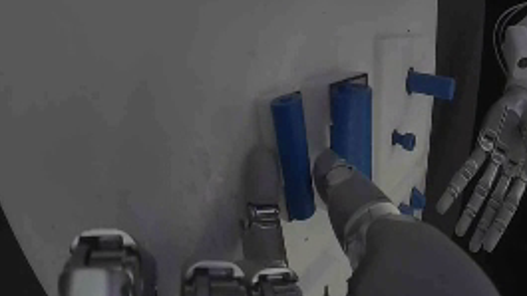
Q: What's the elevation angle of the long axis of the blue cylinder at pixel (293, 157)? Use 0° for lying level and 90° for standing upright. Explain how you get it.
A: Ends: upper (284, 94); lower (303, 219)
Axis, lower to upper (right, down, forward): [-0.21, -0.94, -0.28]
Up: [0.61, 0.14, -0.78]
Result: 2 degrees.
